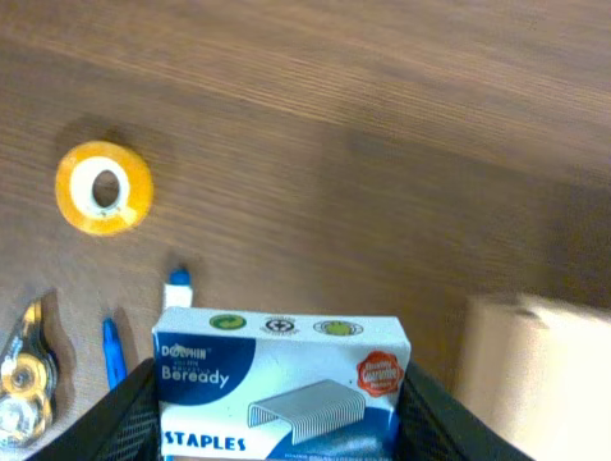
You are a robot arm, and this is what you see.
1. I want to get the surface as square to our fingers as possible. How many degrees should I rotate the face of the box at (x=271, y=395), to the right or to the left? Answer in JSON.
{"turn": "right", "degrees": 4}
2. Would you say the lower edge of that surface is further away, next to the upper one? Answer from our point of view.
Yep.
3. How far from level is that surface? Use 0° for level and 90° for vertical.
7 degrees.
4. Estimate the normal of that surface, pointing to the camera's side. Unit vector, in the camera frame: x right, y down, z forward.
x=-0.01, y=0.19, z=-0.98
